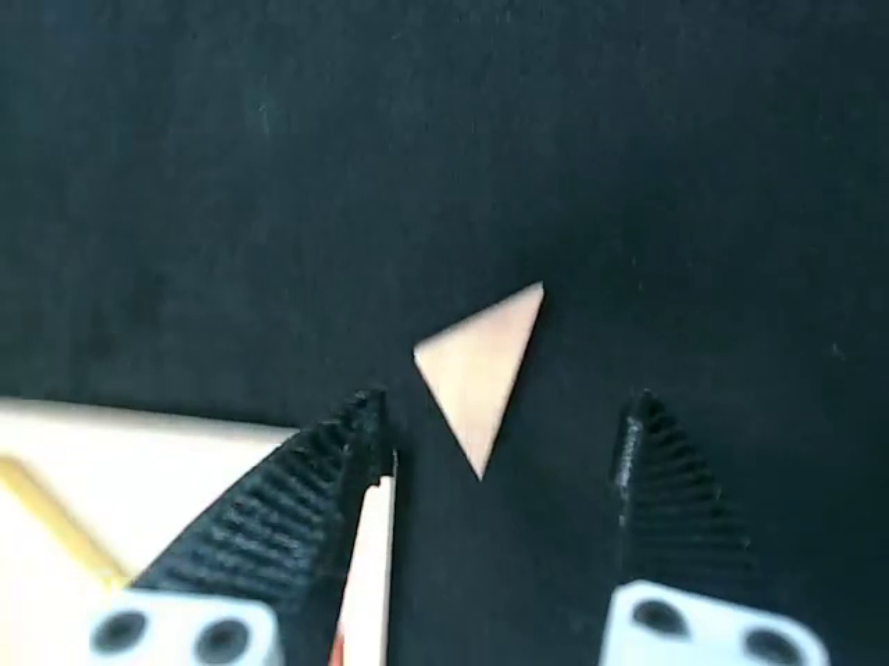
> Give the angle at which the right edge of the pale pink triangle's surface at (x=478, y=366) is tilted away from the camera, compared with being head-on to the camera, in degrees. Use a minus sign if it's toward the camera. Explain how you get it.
Normal (right, down, forward): x=-0.10, y=0.16, z=-0.98
Result: -3
